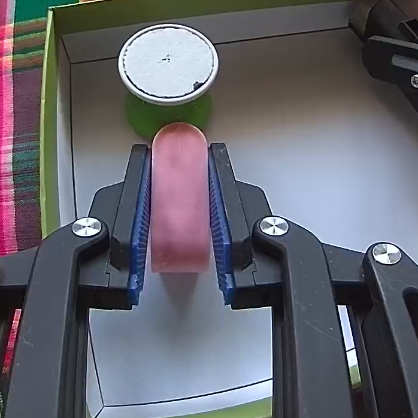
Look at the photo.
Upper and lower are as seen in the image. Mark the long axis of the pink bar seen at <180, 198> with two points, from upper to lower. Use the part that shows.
<180, 122> and <179, 273>
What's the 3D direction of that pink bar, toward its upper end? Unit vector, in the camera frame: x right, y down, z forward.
x=-0.02, y=-0.99, z=0.16
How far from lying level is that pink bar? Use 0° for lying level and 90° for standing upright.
6 degrees
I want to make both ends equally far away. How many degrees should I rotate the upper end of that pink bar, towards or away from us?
Turn it towards us by 12 degrees
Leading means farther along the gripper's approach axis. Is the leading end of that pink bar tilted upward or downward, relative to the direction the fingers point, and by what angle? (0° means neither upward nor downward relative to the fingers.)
Up by 42 degrees
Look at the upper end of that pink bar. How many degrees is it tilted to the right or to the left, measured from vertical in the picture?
Right by 1 degree
